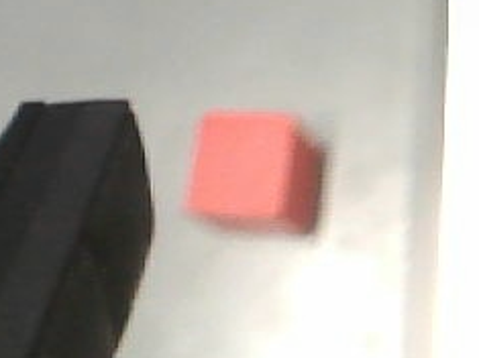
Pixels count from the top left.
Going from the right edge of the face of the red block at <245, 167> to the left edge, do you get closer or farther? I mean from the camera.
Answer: Farther.
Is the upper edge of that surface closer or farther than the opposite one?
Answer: Farther.
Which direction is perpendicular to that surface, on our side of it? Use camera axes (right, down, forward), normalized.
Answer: (-0.23, -0.27, -0.93)
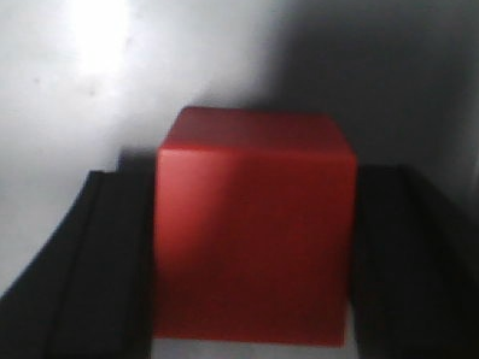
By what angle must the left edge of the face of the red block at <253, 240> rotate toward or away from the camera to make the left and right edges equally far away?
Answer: Turn it away from the camera by 2 degrees.
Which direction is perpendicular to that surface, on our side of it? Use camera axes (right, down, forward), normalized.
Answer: (0.01, 0.27, -0.96)
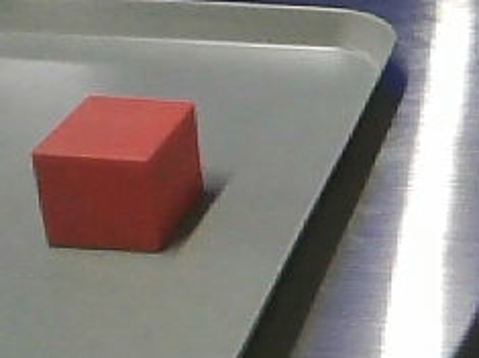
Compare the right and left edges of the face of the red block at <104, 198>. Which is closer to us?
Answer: The right edge.
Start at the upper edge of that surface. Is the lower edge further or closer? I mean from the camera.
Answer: Further.
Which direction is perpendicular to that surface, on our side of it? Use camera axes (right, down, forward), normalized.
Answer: (-0.29, 0.56, -0.78)
